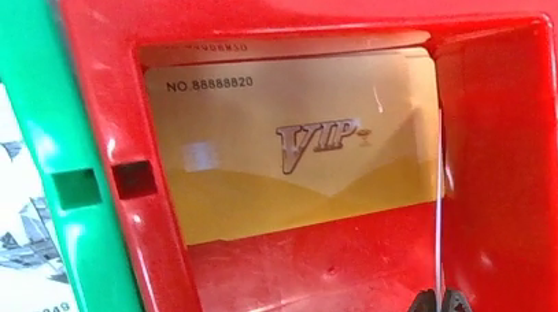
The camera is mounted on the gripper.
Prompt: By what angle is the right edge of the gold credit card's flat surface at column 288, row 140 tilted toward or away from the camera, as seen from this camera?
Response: away by 16 deg

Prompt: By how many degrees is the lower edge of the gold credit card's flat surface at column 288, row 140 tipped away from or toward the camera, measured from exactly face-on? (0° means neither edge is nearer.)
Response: away by 3 deg

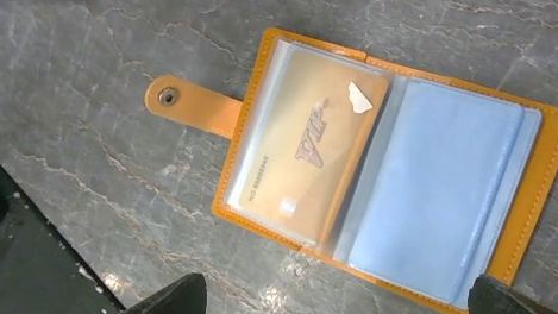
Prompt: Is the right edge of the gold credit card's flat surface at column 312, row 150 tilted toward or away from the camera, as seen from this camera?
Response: toward

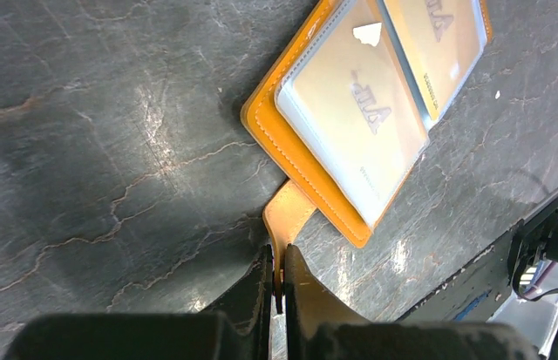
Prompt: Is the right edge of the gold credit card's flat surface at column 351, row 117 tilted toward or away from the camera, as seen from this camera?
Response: away

